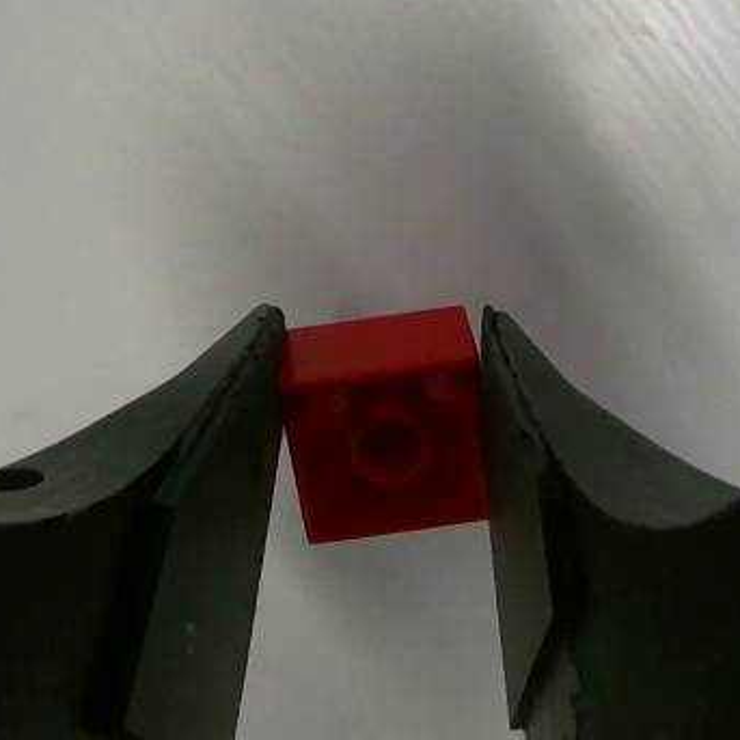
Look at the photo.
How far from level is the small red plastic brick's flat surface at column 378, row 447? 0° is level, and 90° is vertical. 13°
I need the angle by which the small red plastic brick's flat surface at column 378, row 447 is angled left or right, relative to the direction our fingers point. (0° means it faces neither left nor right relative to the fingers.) 5° right
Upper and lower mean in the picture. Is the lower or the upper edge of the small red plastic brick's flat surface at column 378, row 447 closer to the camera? The upper edge
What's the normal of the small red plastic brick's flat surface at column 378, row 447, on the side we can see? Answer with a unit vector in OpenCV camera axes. x=0.02, y=0.54, z=-0.84
